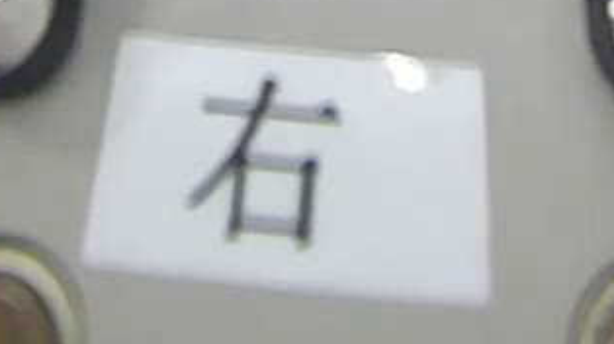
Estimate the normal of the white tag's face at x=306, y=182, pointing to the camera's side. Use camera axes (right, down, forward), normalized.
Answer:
(0.02, -0.23, -0.97)
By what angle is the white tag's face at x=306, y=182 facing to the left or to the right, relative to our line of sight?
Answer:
1 degree right
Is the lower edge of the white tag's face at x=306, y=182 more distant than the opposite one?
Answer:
no
